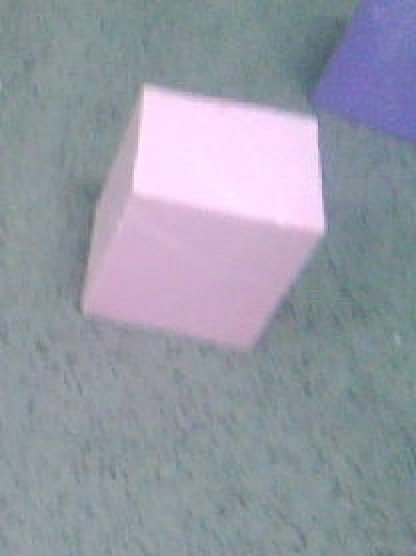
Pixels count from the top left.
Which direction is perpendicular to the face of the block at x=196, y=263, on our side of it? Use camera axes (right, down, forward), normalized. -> [-0.03, 0.67, -0.74]
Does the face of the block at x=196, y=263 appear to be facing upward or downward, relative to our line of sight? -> Down.
